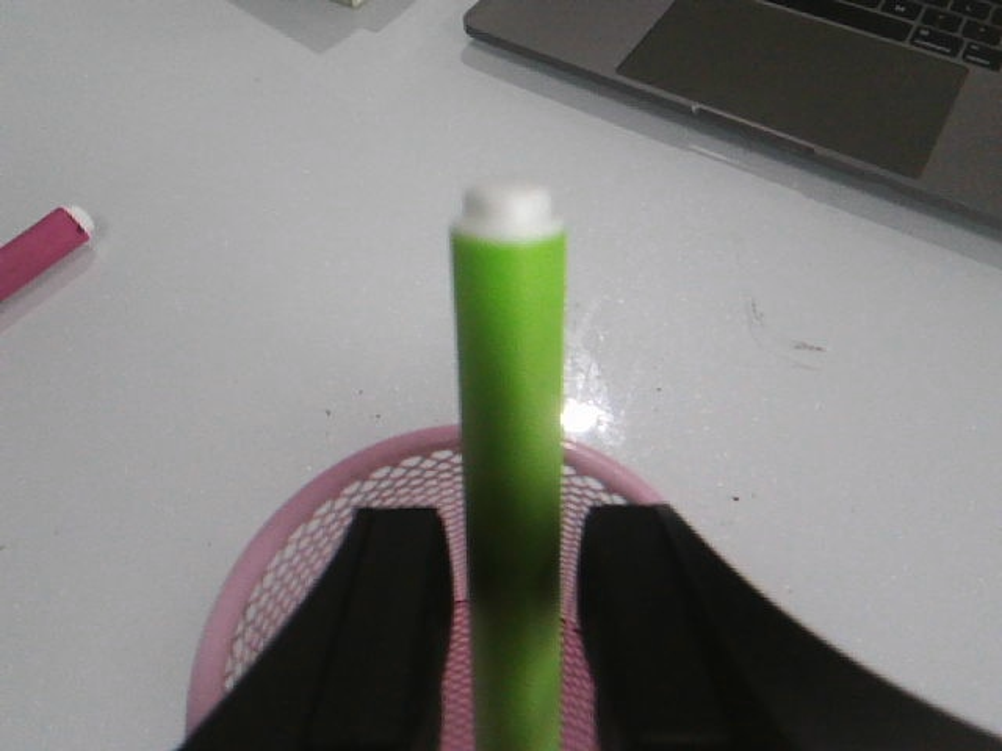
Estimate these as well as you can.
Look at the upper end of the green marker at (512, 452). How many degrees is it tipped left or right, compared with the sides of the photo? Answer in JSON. {"direction": "left", "degrees": 1}
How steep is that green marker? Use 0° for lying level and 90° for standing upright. 61 degrees
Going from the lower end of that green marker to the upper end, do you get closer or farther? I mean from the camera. closer
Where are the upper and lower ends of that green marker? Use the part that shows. (506, 183) and (518, 750)
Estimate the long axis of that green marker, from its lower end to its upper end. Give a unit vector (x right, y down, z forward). x=-0.02, y=-0.89, z=-0.46
